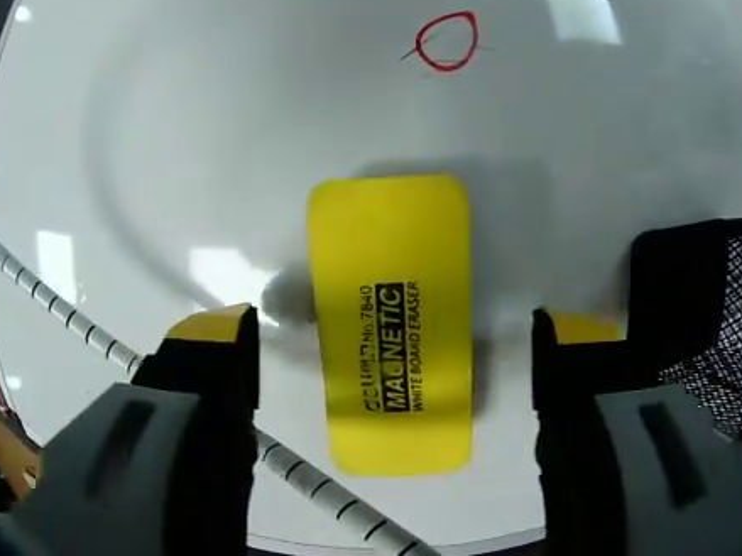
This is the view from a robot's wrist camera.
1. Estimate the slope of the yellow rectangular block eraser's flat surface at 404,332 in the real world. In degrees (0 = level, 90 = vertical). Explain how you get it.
Normal (right, down, forward): x=-0.10, y=0.17, z=-0.98
Up: x=-0.05, y=0.18, z=-0.98
Result: 3 degrees
